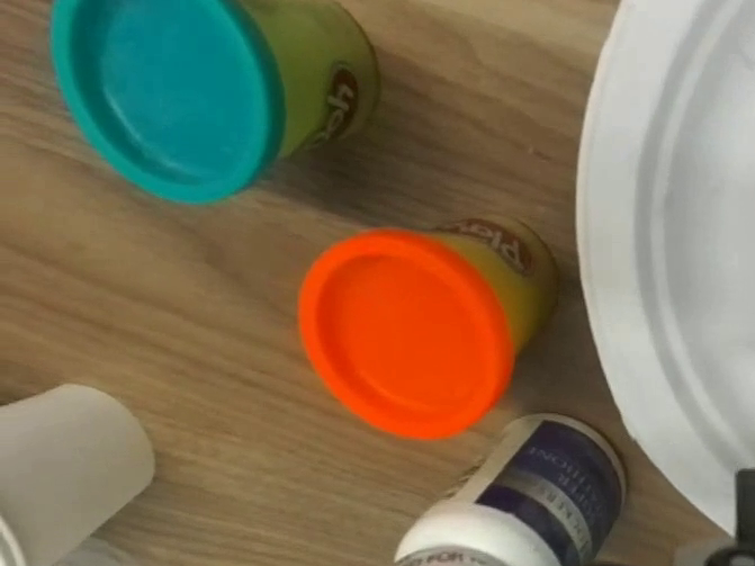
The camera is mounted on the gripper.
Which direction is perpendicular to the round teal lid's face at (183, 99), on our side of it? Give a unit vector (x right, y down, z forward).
[-0.58, 0.29, -0.76]
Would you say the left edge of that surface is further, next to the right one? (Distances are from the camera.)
Yep
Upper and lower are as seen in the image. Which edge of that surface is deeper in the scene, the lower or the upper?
Lower
